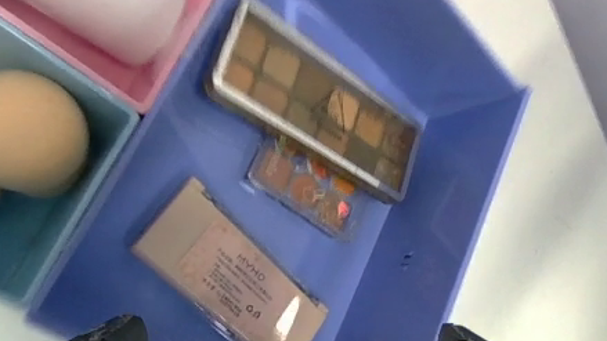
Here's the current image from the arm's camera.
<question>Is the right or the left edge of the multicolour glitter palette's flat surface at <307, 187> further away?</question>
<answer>right</answer>
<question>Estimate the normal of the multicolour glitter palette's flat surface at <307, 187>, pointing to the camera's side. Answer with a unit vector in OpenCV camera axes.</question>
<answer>[0.56, -0.10, -0.82]</answer>
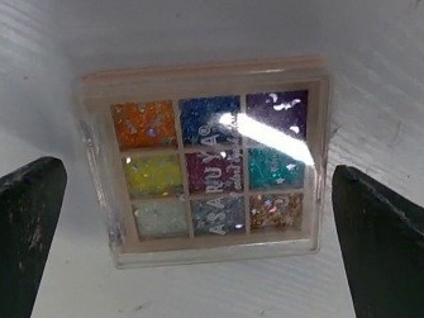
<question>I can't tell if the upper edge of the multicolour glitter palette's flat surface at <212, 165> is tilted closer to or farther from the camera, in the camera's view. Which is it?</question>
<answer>closer</answer>
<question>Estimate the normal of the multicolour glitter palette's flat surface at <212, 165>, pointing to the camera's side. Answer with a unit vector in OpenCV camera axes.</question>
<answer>[0.01, 0.63, -0.78]</answer>
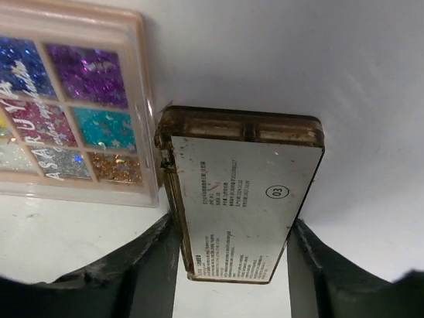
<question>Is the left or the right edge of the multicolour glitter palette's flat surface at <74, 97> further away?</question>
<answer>left</answer>
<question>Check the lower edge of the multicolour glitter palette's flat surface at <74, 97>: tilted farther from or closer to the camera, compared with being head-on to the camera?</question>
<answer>farther</answer>
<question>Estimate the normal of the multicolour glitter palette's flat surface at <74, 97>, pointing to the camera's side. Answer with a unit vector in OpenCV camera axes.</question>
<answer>[-0.09, 0.74, -0.67]</answer>
